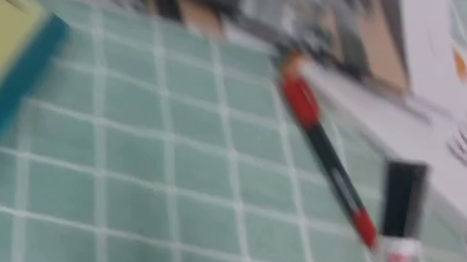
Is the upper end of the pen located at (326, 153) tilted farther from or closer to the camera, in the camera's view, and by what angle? Farther by 21 deg
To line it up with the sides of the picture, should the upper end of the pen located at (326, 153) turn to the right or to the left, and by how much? Turn it right by 26 deg
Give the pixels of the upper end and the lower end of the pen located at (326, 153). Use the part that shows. (280, 61) and (373, 248)
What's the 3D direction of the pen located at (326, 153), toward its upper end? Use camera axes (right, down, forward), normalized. x=-0.36, y=-0.84, z=0.41
